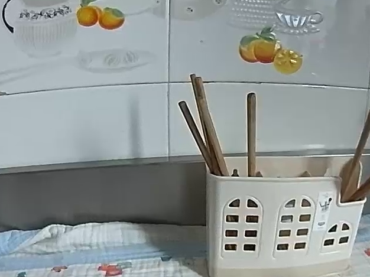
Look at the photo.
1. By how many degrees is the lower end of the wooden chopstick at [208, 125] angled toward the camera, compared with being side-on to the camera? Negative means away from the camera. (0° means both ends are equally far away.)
-4
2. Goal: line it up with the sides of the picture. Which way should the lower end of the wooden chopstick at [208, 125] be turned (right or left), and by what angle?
Turn it left by 16°
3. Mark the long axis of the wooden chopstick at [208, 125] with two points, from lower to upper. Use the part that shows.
[222, 176] and [193, 74]
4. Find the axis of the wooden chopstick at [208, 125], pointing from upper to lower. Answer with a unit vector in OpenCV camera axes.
[0.28, 0.96, 0.09]
